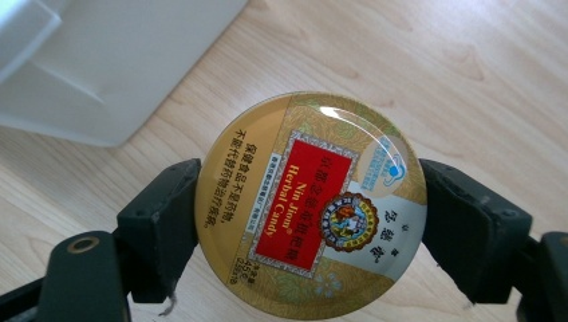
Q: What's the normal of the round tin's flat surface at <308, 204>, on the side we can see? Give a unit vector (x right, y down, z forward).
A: (0.03, 0.08, -1.00)
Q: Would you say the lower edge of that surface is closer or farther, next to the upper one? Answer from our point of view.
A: farther
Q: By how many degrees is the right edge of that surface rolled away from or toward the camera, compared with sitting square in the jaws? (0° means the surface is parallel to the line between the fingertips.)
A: away by 1 degree
